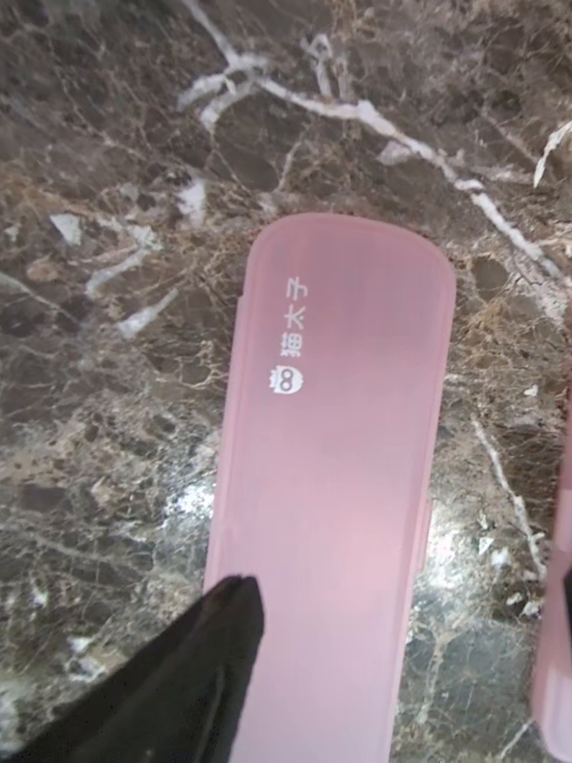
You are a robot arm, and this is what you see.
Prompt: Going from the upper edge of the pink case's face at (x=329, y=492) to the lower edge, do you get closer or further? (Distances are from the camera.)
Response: further

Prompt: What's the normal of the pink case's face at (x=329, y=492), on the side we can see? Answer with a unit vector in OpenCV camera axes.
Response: (-0.14, 0.21, -0.97)

